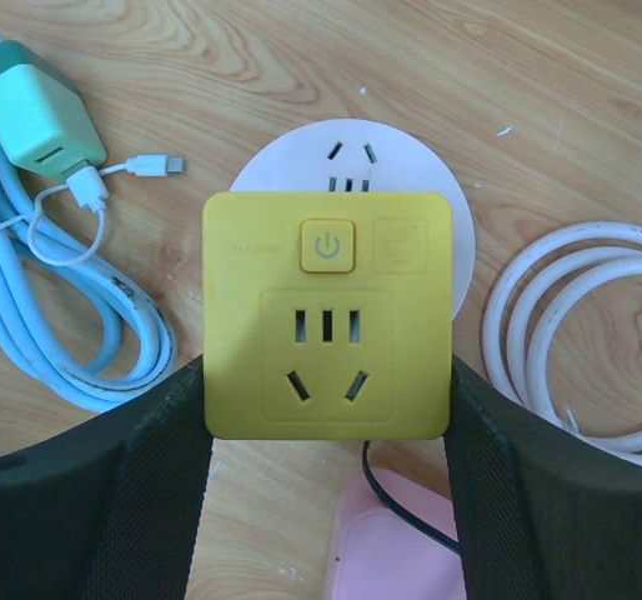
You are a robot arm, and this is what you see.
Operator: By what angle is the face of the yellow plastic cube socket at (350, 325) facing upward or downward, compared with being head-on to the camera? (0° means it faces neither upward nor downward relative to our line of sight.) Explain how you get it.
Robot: Normal (right, down, forward): [-0.05, 0.05, -1.00]
Result: downward by 6°
